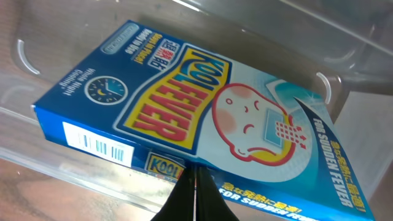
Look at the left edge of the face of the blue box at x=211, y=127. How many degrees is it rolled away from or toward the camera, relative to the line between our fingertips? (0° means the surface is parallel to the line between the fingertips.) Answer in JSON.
{"direction": "toward", "degrees": 17}
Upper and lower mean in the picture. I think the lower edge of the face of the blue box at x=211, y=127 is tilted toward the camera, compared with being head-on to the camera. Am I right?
yes
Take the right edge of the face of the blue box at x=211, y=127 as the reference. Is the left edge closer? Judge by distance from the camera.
yes
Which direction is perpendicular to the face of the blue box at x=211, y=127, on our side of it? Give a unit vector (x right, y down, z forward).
[0.30, -0.62, -0.73]
